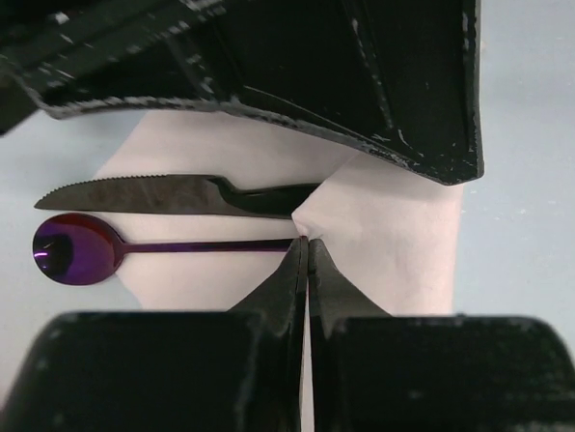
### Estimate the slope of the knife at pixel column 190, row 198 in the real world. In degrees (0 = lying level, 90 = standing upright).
2 deg

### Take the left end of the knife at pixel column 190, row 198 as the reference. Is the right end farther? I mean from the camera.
Nope

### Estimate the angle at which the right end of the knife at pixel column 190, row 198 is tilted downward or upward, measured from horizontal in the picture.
Down by 2 deg

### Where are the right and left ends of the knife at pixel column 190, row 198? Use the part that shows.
column 317, row 203 and column 35, row 192

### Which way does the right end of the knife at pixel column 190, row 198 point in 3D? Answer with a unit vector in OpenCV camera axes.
x=0.94, y=0.05, z=-0.33

